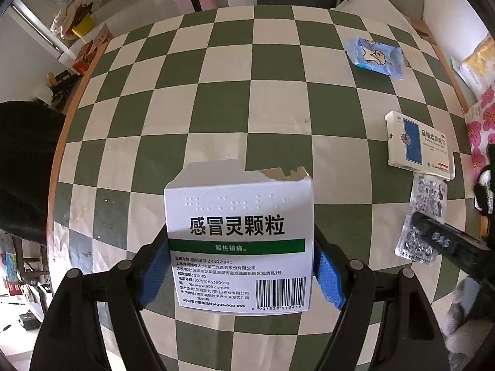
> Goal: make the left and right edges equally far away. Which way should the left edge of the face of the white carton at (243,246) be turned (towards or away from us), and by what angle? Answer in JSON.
{"turn": "towards", "degrees": 8}
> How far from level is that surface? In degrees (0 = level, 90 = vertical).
10°
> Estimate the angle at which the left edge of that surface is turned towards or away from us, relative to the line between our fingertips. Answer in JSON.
{"direction": "away", "degrees": 9}
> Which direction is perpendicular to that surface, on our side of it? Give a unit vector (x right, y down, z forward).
[-0.11, 0.00, -0.99]
